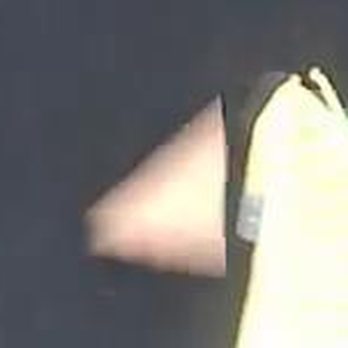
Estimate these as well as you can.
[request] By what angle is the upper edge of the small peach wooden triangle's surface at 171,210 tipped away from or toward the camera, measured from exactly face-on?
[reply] 11 degrees away
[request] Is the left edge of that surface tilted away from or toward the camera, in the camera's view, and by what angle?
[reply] 16 degrees toward
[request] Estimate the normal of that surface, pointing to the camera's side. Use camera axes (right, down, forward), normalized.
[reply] (0.27, -0.21, -0.94)
